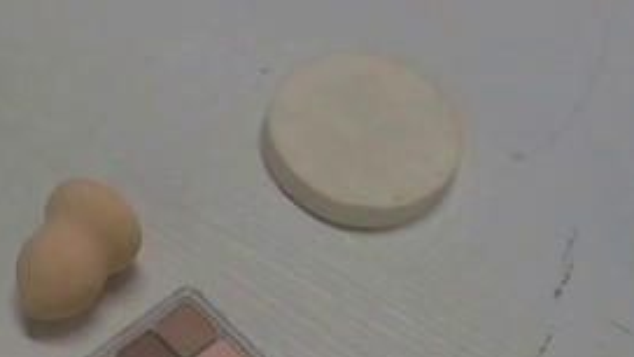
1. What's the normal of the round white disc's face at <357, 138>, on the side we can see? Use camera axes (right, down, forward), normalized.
(0.17, -0.65, -0.74)
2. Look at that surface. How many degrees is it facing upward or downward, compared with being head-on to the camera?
up by 44 degrees
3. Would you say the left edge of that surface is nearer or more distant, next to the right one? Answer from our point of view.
nearer
